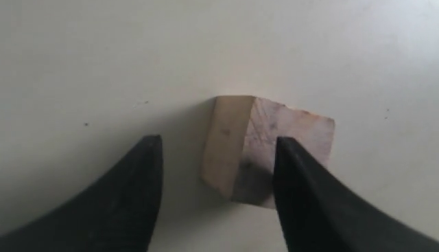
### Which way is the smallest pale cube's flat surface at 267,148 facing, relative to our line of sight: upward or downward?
downward

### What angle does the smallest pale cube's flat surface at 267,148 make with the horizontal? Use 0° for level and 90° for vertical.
1°

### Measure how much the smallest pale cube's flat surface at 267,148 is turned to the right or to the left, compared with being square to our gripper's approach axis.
24° to the right

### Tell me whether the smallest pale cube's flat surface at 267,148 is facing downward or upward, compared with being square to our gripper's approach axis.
upward

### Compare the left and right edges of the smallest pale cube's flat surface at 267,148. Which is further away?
the right edge

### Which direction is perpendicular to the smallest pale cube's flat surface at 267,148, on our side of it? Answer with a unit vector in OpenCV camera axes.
[0.39, 0.10, -0.92]

